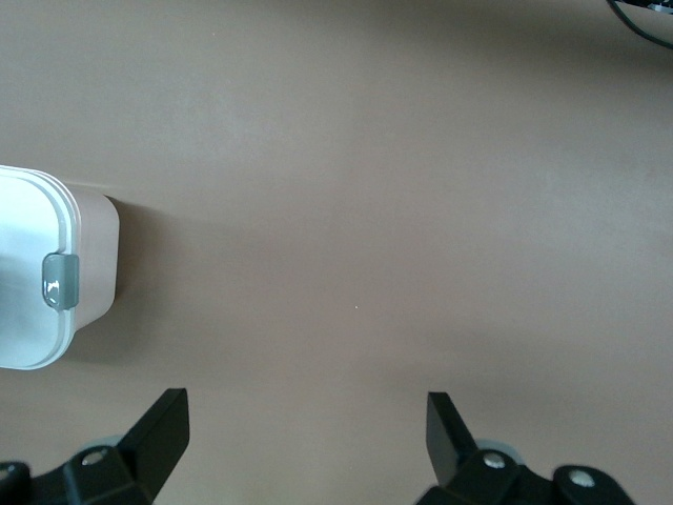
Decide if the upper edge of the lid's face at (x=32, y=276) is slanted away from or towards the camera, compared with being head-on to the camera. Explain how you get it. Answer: Normal (right, down, forward): (-0.01, 0.11, -0.99)
Result: towards the camera
